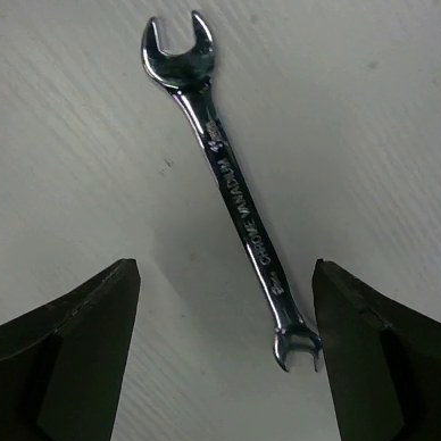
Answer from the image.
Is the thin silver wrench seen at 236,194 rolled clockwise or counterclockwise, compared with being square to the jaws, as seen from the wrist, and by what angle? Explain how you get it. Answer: Ends: upper 161,13; lower 310,374
Axis, lower to upper (right, down, forward): x=-0.38, y=-0.90, z=-0.22
Fingers: x=0.01, y=-0.77, z=0.63
Result: 26 deg counterclockwise
